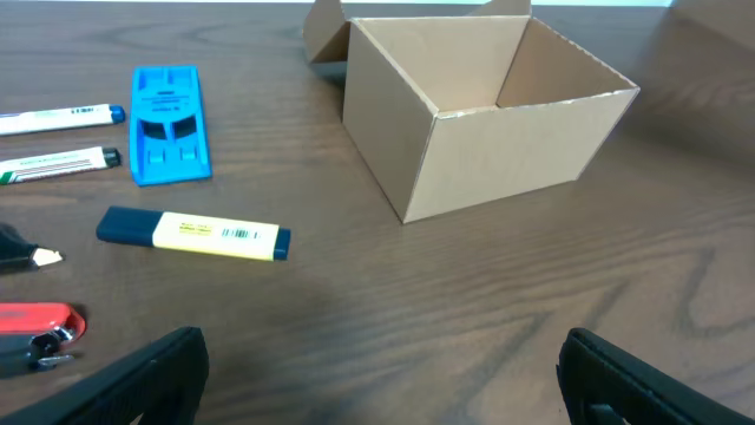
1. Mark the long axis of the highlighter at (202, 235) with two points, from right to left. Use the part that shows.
(289, 245) and (98, 222)
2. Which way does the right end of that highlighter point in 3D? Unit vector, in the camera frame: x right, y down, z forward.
(0.98, 0.13, 0.12)
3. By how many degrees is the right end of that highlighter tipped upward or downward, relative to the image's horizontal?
downward by 7 degrees
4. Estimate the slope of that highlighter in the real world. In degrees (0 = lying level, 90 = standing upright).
2 degrees
